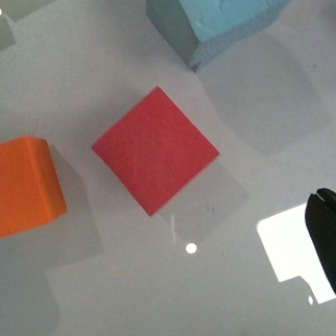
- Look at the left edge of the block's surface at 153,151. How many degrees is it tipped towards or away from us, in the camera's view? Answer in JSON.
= {"direction": "towards", "degrees": 2}
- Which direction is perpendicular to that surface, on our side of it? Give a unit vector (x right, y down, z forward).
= [0.07, 0.02, -1.00]
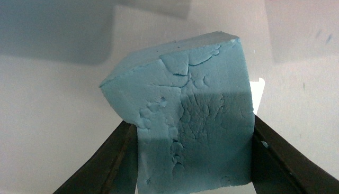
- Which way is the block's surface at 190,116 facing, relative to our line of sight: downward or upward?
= down
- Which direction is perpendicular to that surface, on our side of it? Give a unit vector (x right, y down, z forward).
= [-0.02, 0.29, -0.96]
